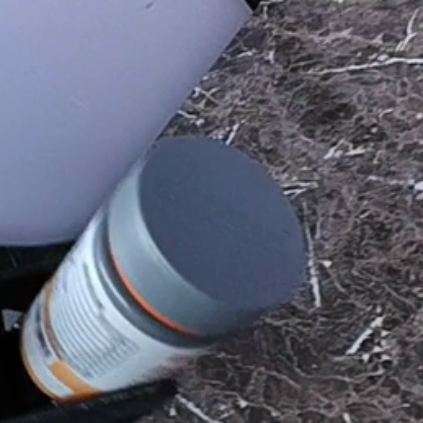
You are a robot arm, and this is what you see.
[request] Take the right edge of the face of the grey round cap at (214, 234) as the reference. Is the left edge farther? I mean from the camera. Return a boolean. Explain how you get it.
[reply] Normal (right, down, forward): x=0.51, y=-0.42, z=-0.75
Result: false
